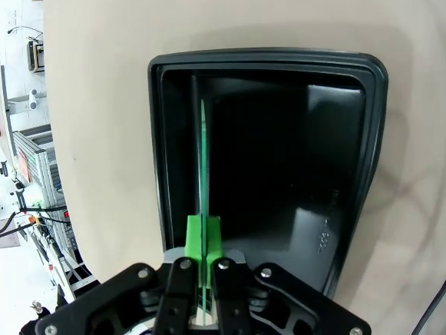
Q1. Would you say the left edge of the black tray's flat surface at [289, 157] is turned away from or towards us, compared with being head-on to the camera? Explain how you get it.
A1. Normal (right, down, forward): (-0.63, 0.26, -0.73)
Result: away

